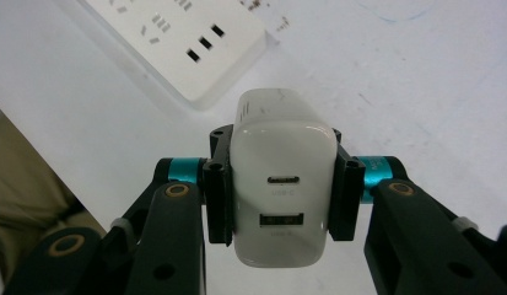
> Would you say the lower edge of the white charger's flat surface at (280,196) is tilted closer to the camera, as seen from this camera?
No
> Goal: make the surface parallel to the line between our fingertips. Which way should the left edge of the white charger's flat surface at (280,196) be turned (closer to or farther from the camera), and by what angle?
0 degrees
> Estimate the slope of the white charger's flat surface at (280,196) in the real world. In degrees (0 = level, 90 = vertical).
25 degrees
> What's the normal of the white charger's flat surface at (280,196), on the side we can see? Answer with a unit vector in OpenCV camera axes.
[0.02, 0.30, -0.95]
